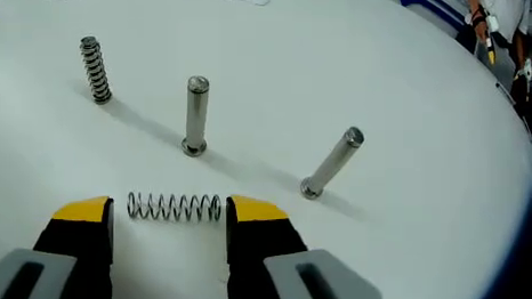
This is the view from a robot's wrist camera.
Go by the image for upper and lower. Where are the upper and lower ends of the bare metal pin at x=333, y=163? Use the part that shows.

x=359, y=129 and x=304, y=195

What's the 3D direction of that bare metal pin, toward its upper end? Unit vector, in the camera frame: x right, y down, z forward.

x=0.26, y=-0.56, z=-0.79

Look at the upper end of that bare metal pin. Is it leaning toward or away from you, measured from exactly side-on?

Toward

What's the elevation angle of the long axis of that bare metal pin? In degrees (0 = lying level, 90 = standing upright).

89 degrees

